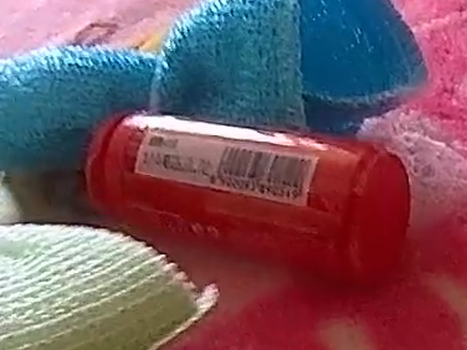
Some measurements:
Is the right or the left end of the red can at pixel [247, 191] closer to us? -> The right end
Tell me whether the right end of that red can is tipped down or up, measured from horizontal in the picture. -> Down
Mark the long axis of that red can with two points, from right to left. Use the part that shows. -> [409, 221] and [85, 167]
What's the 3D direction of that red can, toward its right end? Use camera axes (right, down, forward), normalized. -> [0.80, 0.13, -0.59]
